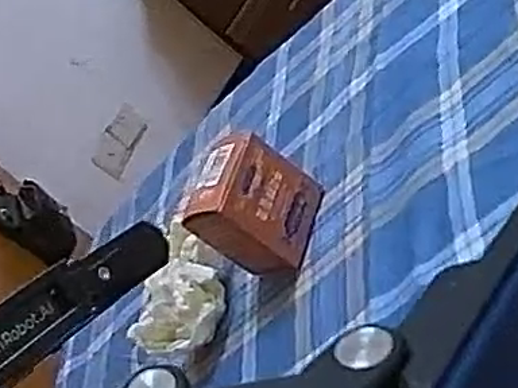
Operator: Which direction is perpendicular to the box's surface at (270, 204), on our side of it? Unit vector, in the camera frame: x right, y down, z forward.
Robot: (0.52, -0.14, -0.84)
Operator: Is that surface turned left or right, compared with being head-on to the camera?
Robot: right
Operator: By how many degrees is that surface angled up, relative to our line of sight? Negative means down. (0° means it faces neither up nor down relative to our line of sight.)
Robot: 9
